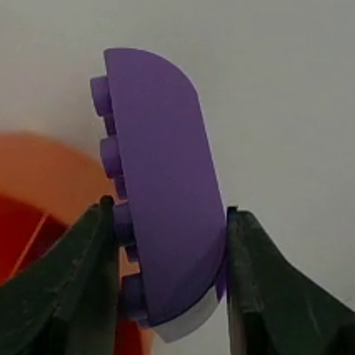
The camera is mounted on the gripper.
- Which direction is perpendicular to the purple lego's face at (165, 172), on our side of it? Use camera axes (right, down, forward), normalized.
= (0.04, -0.31, -0.95)
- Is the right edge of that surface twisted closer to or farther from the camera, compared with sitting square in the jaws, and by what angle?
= 4° farther.
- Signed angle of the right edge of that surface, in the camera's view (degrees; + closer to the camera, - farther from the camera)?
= -1
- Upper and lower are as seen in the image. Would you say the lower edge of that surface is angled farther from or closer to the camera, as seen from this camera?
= Closer.
